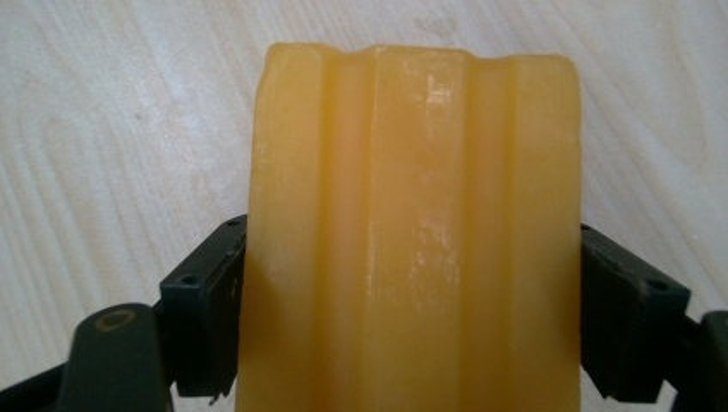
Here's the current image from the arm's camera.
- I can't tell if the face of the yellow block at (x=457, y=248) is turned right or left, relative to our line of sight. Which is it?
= Right
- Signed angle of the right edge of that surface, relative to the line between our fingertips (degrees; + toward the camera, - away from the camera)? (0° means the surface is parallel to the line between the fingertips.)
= -6
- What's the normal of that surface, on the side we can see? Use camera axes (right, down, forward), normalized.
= [0.11, -0.02, -0.99]
